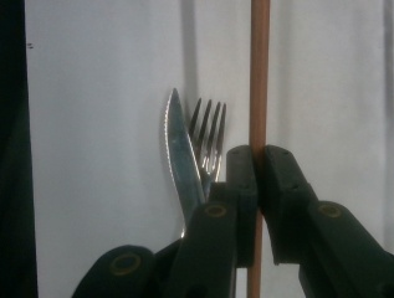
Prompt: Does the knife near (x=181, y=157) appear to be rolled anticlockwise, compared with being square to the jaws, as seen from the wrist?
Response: Yes.

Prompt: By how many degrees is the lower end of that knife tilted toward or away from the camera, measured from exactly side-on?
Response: 2 degrees away.

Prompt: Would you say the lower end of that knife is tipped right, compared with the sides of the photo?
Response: Yes.

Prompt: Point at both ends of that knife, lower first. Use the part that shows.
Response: (x=196, y=224) and (x=167, y=89)

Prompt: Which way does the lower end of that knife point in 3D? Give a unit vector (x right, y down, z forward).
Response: [0.20, 0.98, 0.02]

